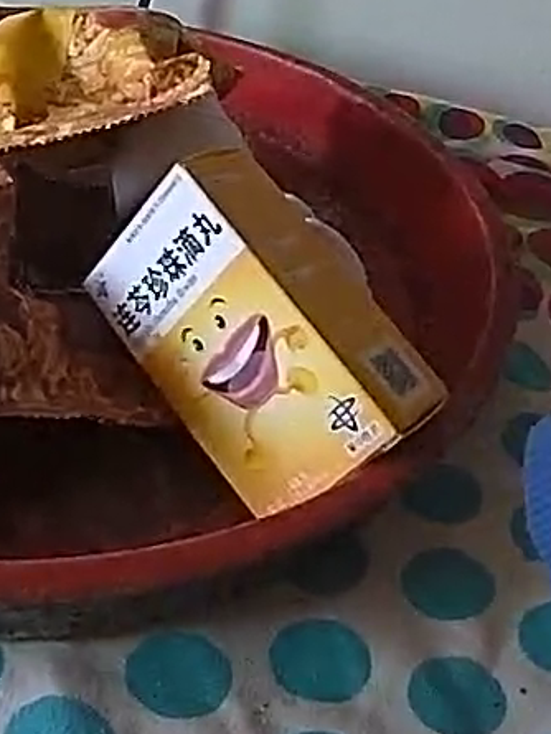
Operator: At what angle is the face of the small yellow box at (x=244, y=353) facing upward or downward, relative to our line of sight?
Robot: downward by 17°
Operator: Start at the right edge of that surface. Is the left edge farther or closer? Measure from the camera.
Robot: farther
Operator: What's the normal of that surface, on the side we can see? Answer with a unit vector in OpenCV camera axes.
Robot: (-0.56, 0.25, -0.79)
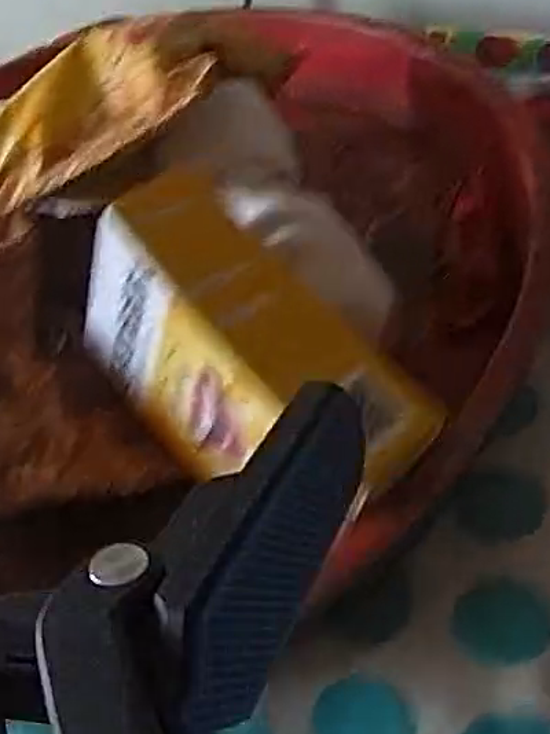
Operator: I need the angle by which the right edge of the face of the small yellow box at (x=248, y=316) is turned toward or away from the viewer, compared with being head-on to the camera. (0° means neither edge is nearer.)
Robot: away from the viewer by 16°
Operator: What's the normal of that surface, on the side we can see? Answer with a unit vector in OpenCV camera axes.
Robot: (0.23, -0.53, -0.81)
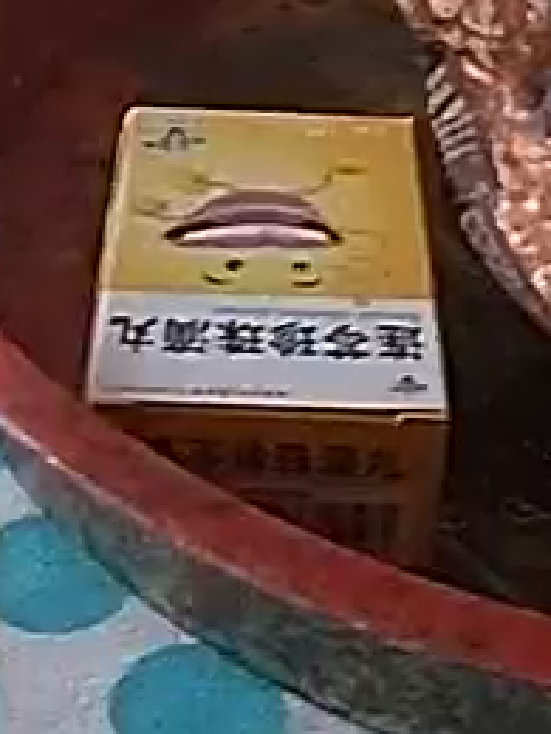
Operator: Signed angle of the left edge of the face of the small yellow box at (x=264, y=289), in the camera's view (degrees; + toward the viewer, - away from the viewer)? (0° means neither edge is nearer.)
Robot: 4
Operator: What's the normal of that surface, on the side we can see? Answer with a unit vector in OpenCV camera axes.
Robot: (0.04, -0.79, -0.61)
